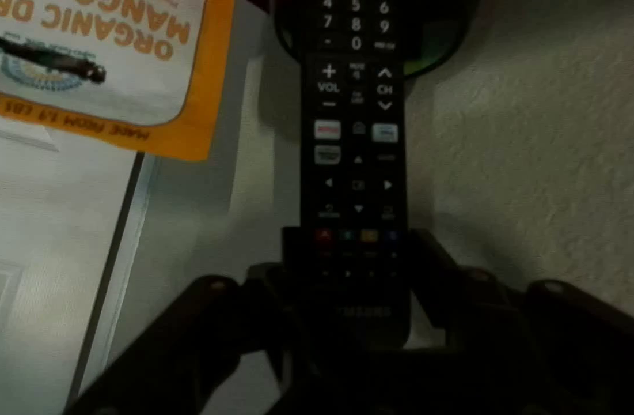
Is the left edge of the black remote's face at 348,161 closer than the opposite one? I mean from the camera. Yep
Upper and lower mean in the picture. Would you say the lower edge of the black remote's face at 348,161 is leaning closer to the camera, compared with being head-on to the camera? Yep
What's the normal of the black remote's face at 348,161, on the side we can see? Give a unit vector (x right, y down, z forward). (0.22, -0.16, -0.96)
